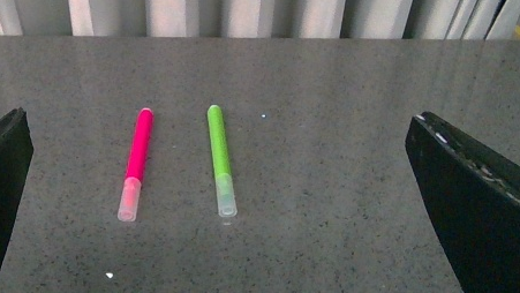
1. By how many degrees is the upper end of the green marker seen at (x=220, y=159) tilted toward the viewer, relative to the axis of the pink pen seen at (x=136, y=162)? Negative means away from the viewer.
0
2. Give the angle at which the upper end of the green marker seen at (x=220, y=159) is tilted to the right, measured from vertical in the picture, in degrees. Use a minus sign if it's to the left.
-7
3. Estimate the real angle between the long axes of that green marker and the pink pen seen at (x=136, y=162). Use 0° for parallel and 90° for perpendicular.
5 degrees.
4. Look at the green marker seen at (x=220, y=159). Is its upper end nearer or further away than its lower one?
Further away.
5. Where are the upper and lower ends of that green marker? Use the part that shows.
(x=214, y=105) and (x=227, y=216)
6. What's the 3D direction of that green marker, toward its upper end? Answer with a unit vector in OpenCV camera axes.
[-0.15, -0.71, 0.69]
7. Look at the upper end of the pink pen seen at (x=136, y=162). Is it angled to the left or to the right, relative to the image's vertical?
Right.
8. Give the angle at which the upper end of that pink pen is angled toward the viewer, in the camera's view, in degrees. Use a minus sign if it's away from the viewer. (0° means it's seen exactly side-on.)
-42
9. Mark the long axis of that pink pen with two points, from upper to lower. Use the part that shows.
(x=147, y=107) and (x=125, y=221)
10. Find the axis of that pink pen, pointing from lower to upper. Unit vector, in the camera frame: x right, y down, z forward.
[-0.07, -0.71, 0.70]
